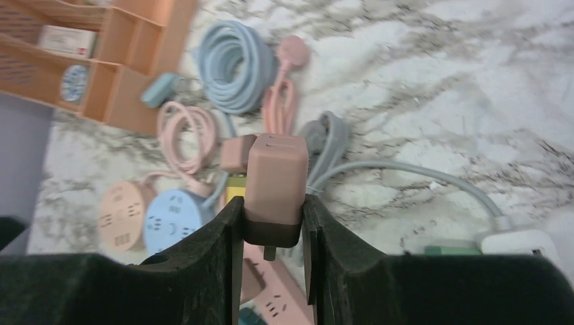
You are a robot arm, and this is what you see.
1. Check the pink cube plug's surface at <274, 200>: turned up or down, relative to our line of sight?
Down.
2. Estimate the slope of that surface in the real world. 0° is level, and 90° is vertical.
35 degrees.
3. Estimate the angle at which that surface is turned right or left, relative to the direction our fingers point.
2 degrees right.
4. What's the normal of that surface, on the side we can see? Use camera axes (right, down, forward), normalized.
x=0.03, y=0.25, z=-0.97
